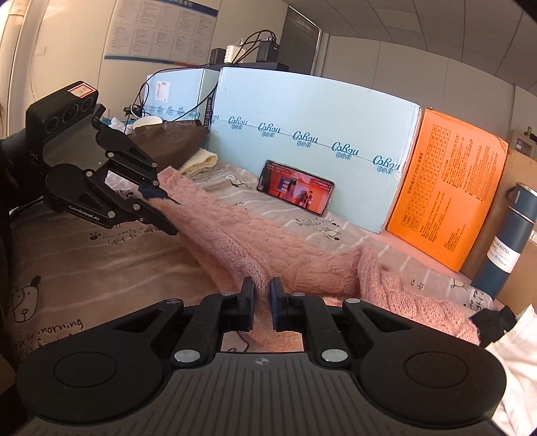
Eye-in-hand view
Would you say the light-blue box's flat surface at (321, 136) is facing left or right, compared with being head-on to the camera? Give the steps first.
Normal (right, down, forward): (-0.47, 0.26, -0.84)
Result: left
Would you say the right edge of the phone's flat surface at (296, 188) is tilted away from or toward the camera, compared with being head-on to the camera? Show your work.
Normal (right, down, forward): (-0.39, -0.03, -0.92)
Result: toward the camera
